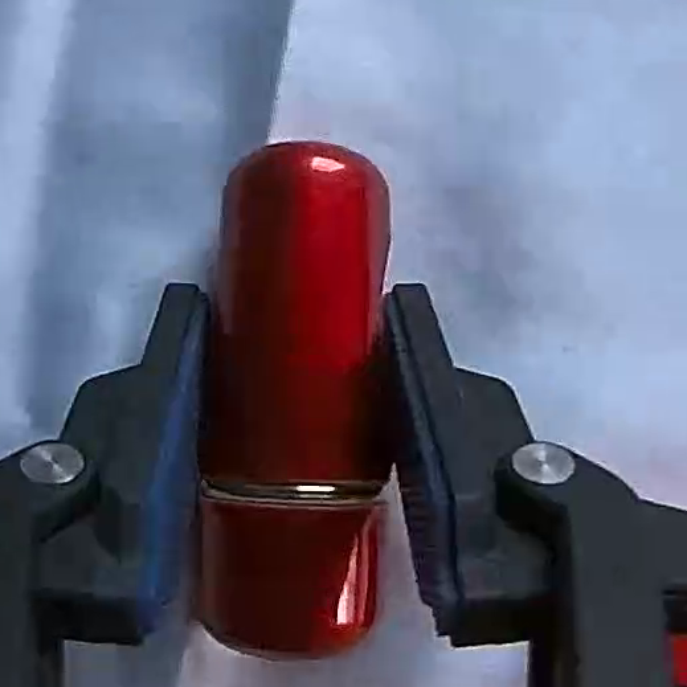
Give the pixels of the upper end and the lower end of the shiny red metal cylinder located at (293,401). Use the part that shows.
(308,142) and (276,656)
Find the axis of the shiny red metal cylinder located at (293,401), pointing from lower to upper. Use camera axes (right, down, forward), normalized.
(0.04, -0.99, 0.13)
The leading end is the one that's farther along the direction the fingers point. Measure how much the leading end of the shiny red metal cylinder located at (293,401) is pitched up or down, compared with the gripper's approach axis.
Up by 50 degrees.
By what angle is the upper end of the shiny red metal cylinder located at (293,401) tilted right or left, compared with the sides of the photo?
Right by 3 degrees.
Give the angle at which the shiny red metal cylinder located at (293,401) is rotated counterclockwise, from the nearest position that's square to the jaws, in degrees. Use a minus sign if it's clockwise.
-4
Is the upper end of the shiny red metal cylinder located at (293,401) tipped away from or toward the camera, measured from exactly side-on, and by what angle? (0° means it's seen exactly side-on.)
Away from the camera by 3 degrees.
